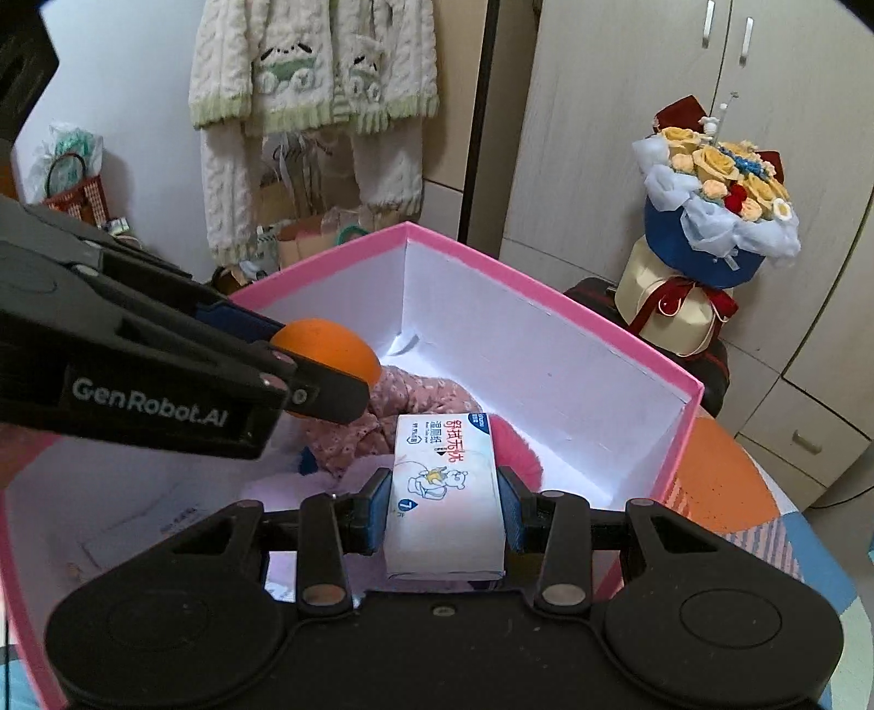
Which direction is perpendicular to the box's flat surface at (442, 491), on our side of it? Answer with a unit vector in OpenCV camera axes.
(-0.05, -0.78, -0.63)
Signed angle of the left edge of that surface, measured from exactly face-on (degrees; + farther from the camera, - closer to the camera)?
2
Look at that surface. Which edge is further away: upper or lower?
the upper edge
